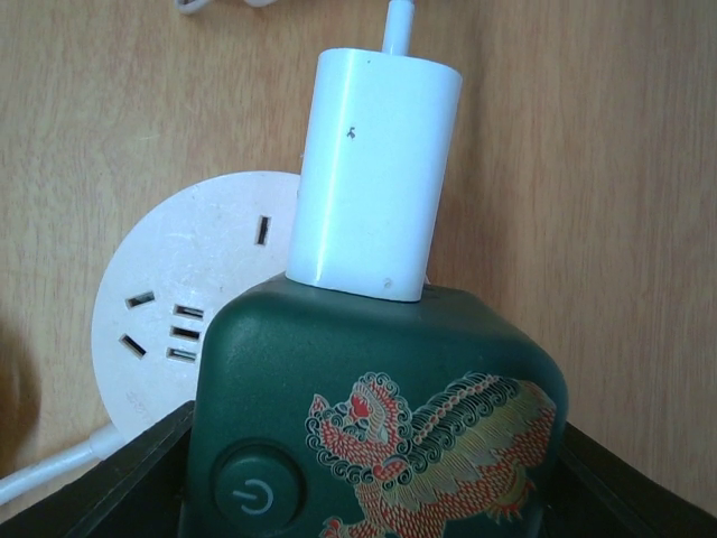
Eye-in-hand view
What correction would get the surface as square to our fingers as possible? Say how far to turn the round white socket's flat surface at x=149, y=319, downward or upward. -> turn it down by 25°
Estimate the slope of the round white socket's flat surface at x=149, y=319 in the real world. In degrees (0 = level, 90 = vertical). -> 2°
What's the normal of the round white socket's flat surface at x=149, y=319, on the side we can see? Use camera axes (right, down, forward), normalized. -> [0.04, 0.02, -1.00]
